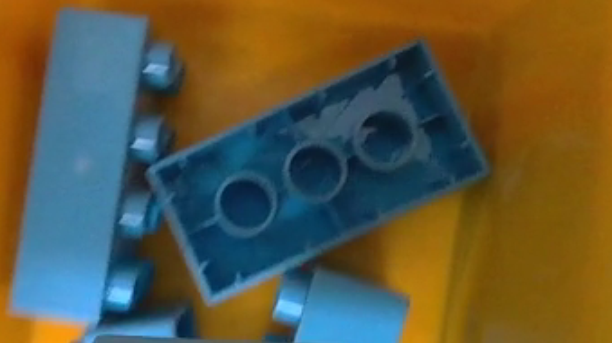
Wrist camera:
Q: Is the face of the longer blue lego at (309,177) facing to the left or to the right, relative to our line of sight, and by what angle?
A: To the right by 1 deg.
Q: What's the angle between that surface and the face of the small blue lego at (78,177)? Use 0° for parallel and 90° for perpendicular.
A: 0 deg.
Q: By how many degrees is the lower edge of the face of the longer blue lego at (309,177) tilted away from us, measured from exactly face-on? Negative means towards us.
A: -2
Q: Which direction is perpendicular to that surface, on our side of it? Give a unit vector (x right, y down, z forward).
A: [0.02, -0.05, -1.00]
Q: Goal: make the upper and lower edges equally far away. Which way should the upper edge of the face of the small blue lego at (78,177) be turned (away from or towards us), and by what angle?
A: Turn it towards us by 2 deg.
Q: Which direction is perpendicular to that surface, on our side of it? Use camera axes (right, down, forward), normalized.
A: [0.02, -0.05, -1.00]
